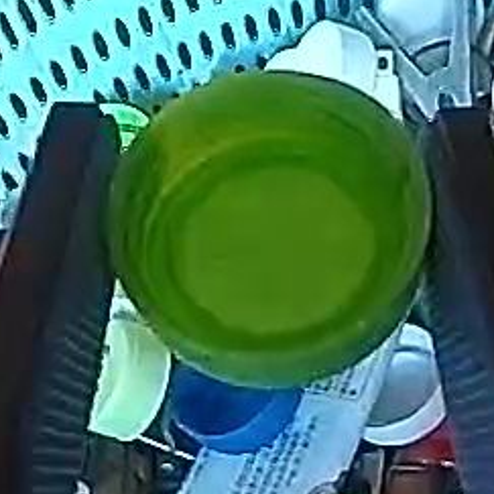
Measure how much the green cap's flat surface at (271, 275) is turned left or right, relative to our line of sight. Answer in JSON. {"direction": "left", "degrees": 3}
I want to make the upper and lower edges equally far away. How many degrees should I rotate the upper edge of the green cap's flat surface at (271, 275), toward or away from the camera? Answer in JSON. {"turn": "toward", "degrees": 13}
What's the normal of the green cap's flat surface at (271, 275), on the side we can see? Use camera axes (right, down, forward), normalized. x=-0.07, y=-0.24, z=-0.97
